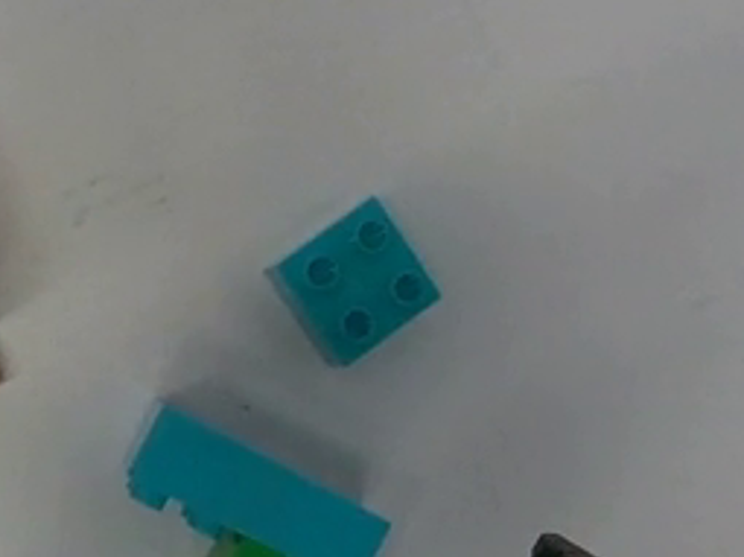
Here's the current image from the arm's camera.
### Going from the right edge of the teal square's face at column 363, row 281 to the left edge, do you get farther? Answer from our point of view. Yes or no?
no

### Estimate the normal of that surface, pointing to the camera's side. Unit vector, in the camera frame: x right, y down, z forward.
x=0.25, y=-0.06, z=-0.97

